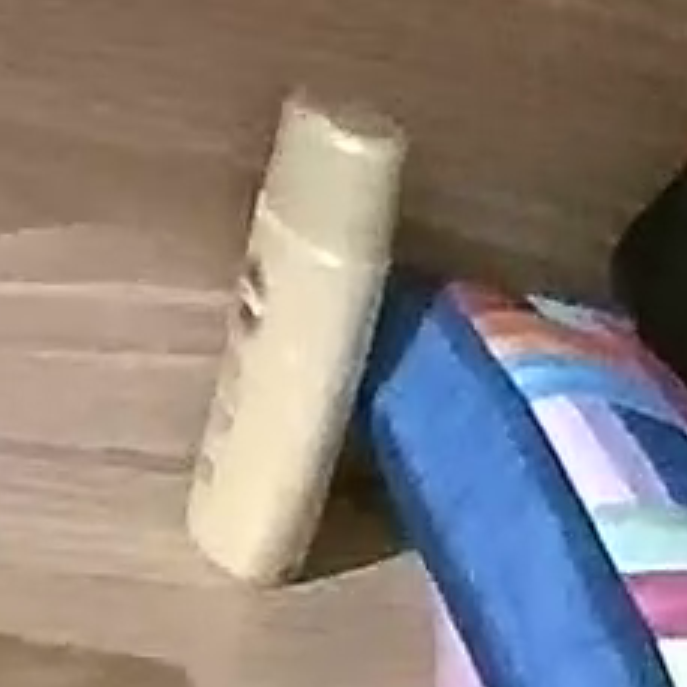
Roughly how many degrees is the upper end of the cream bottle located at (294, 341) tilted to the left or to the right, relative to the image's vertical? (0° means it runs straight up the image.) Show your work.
Ends: upper (343, 103); lower (236, 576)
Result: right by 13°
